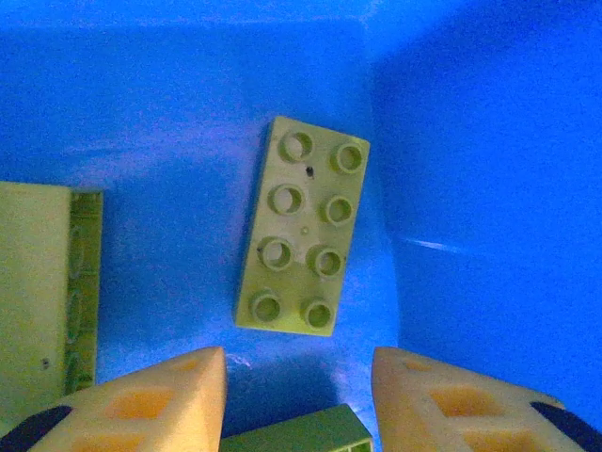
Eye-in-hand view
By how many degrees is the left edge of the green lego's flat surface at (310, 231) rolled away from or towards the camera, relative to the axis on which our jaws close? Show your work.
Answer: Normal (right, down, forward): (0.30, 0.08, -0.95)
Line between the fingertips: (1.00, -0.01, 0.01)
Result: Towards the camera by 17 deg
